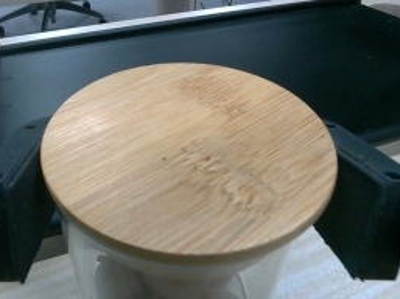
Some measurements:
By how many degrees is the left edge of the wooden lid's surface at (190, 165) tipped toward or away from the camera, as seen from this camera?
3° toward.
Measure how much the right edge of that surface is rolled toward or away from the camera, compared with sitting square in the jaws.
2° toward.
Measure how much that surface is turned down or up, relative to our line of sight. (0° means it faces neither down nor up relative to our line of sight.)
45° up.
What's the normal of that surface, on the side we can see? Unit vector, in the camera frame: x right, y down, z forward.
(0.06, -0.74, -0.67)
